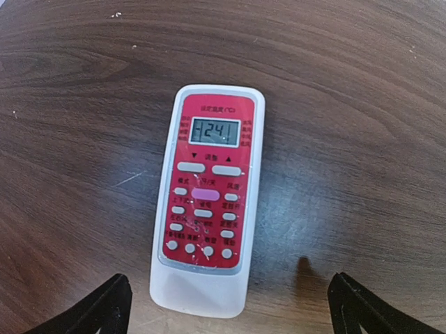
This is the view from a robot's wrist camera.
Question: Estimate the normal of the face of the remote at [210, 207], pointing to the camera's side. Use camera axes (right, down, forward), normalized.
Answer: [-0.09, -0.19, -0.98]

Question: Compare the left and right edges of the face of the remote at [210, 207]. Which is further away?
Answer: Left

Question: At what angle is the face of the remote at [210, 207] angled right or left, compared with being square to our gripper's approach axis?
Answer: 4° left

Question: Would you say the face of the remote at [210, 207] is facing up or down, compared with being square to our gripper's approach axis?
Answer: Up

